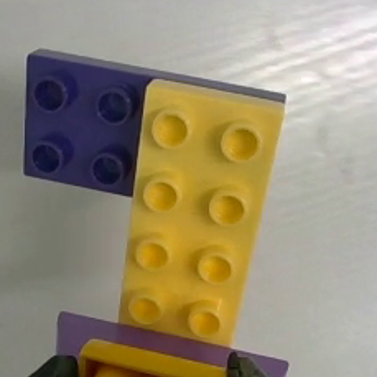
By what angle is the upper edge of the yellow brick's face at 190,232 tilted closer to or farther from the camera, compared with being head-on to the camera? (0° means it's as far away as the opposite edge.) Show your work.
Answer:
Normal (right, down, forward): x=-0.08, y=0.27, z=-0.96
Result: 20 degrees closer.
